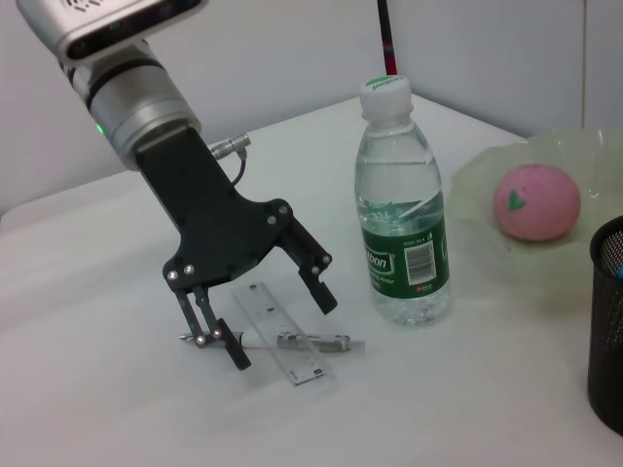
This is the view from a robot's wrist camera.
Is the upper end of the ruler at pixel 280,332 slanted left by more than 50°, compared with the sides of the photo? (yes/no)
no
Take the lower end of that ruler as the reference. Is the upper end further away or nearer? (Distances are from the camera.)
further away
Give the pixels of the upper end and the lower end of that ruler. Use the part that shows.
242,283 and 318,383
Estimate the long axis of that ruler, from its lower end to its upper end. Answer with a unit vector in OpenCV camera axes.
x=-0.43, y=-0.37, z=0.82
